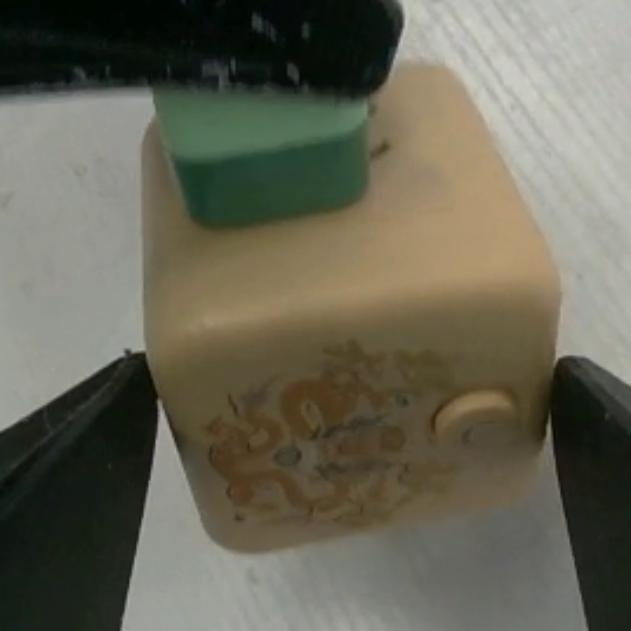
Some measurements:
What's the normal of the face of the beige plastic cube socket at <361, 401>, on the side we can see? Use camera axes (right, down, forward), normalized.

(0.11, 0.65, -0.75)

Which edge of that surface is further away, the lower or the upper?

lower

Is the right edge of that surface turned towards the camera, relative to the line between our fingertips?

no

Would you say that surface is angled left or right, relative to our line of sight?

right

